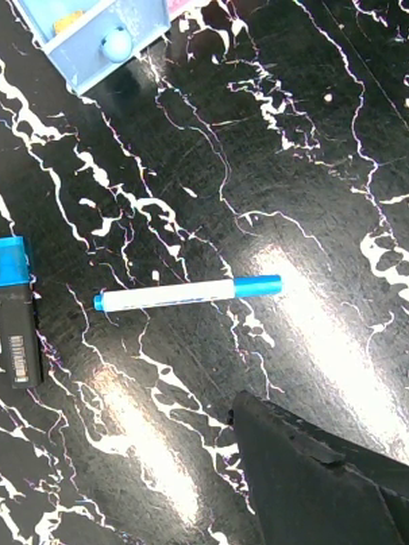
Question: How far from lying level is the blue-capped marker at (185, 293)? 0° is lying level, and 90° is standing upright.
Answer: 1 degree.

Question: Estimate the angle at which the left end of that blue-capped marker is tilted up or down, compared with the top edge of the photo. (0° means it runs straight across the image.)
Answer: Down by 6 degrees.

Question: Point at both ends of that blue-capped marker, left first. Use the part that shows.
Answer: (94, 303) and (281, 283)

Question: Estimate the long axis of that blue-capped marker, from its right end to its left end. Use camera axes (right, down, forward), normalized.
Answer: (-0.99, 0.11, -0.03)

